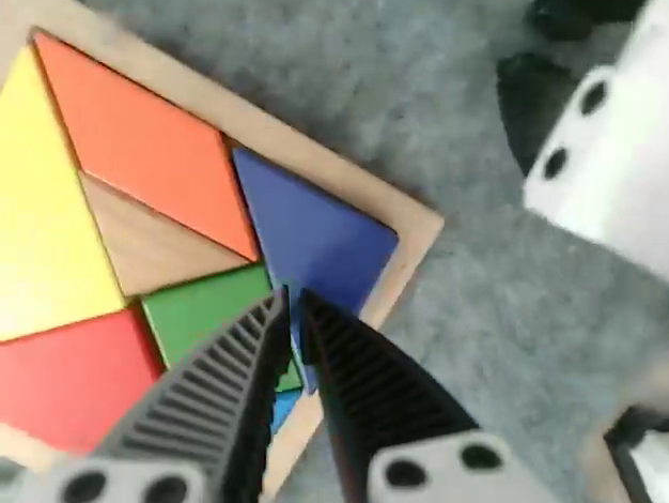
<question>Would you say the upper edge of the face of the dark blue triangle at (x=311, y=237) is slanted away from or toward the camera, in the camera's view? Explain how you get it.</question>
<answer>Normal (right, down, forward): x=-0.01, y=0.22, z=-0.98
Result: Toward the camera</answer>
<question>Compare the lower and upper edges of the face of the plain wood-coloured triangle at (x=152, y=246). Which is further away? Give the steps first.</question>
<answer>Normal (right, down, forward): x=0.03, y=0.23, z=-0.97
Result: The lower edge</answer>
